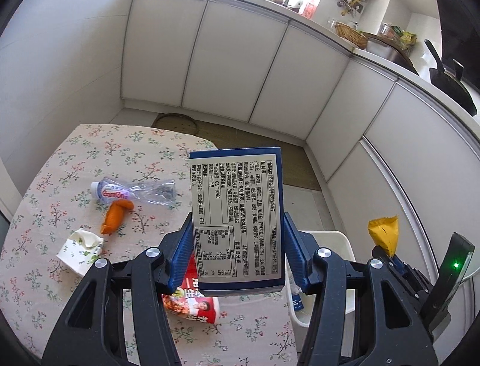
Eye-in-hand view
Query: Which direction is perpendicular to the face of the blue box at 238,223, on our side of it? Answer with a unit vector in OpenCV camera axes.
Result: x=0.01, y=-0.05, z=-1.00
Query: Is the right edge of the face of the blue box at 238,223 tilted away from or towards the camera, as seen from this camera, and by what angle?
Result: 0°
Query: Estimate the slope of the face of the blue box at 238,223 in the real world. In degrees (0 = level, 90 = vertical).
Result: 41°
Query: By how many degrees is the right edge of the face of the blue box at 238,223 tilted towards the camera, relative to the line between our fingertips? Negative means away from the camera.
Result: 1
